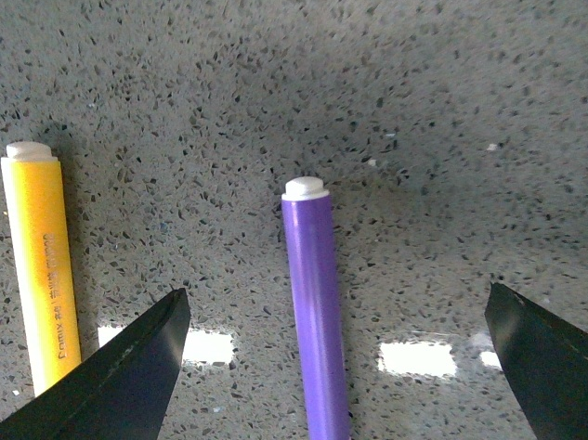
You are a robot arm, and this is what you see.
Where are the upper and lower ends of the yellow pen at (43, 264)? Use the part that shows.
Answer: (29, 142) and (57, 389)
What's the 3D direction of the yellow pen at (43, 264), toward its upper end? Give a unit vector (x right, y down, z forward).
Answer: [0.02, -0.98, -0.18]
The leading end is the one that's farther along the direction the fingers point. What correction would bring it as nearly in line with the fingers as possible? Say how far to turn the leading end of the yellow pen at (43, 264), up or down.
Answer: Turn it 71 degrees down.
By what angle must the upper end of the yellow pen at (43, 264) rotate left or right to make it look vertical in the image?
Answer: Turn it 6 degrees right.
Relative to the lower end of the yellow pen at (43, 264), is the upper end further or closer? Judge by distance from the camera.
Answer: Closer.
